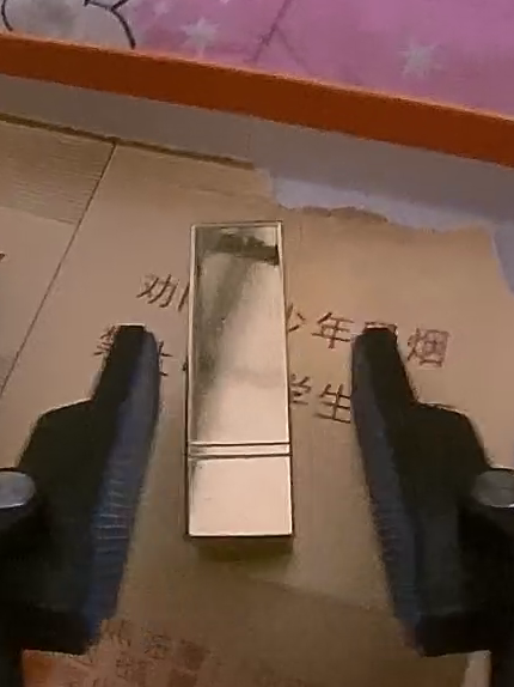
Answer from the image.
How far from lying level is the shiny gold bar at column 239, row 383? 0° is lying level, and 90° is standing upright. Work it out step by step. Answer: Ends: upper column 237, row 224; lower column 241, row 542
Axis, lower to upper (right, down, forward): x=-0.02, y=-0.94, z=0.35
Up: x=-0.09, y=-0.33, z=-0.94
Result: 1 degree
